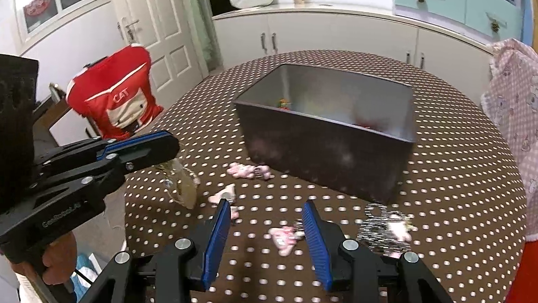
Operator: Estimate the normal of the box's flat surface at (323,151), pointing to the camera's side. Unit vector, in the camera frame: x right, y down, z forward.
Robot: (-0.50, 0.62, -0.60)
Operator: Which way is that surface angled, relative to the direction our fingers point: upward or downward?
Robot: downward
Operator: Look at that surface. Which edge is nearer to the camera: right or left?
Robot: the right edge
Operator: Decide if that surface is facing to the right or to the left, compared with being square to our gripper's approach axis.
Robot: to the left
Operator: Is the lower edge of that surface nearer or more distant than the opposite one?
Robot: more distant
